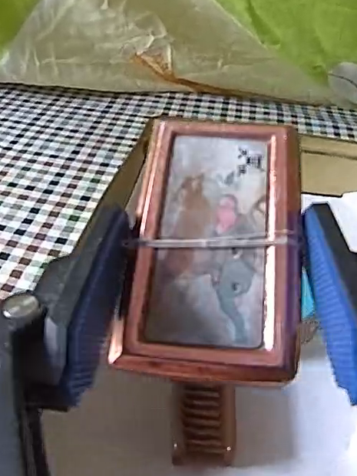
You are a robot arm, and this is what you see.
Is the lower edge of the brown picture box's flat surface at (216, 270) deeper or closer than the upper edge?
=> Closer
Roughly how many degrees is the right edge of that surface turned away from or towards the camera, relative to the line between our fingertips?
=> 1 degree towards
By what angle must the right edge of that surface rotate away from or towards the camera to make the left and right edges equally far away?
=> 0 degrees
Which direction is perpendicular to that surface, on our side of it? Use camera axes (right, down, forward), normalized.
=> (-0.07, -0.44, -0.89)
